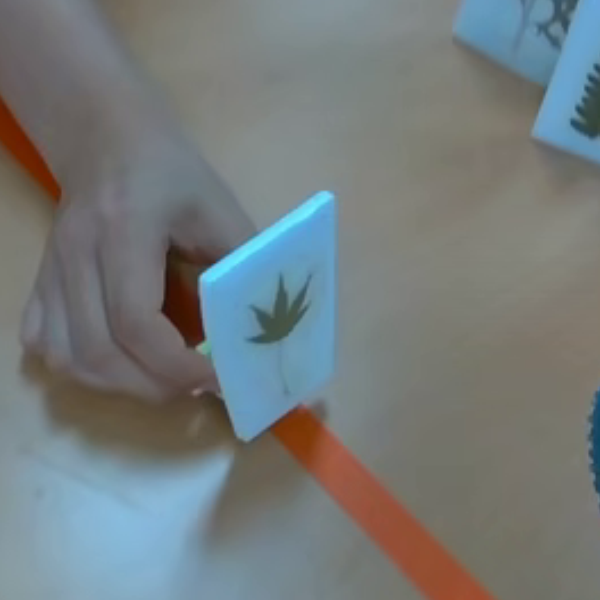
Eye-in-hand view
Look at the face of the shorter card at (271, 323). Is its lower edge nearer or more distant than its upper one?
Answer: more distant
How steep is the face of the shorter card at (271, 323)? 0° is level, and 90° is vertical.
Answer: 81 degrees
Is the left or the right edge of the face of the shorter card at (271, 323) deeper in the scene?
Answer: the right edge
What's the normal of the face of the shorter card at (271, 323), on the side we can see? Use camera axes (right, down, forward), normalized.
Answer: x=0.68, y=0.50, z=-0.53
